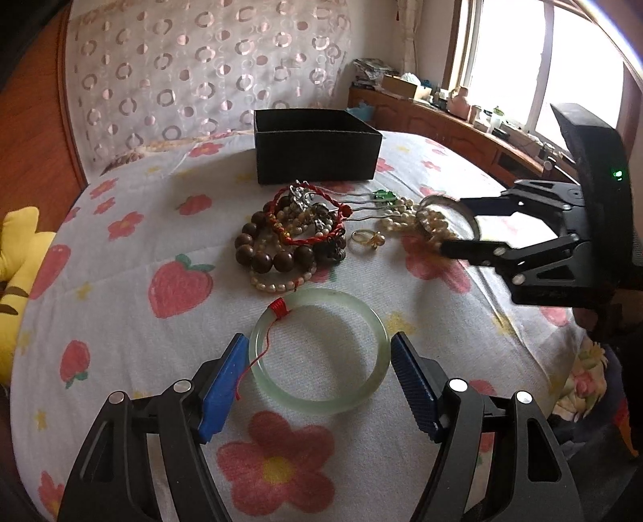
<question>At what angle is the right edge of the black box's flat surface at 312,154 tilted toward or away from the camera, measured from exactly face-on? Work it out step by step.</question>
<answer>Normal (right, down, forward): [0.25, 0.73, -0.64]
Result: Away by 14°.</answer>
